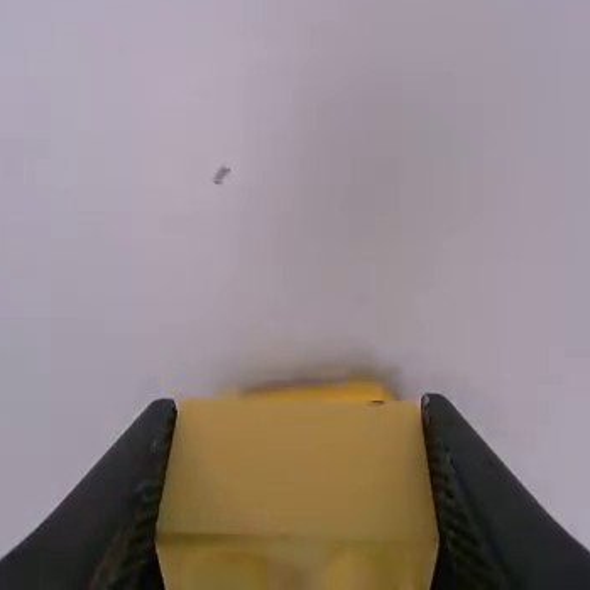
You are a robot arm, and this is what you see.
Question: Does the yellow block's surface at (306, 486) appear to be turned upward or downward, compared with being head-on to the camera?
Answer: Up

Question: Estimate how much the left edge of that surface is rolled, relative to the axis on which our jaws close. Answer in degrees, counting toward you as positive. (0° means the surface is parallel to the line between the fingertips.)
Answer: -1

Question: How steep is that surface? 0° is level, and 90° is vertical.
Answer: 52 degrees

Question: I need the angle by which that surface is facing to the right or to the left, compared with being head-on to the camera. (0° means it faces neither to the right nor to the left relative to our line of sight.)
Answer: 1 degree left

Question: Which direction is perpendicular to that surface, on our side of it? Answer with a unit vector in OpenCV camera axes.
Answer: [-0.03, -0.53, -0.85]

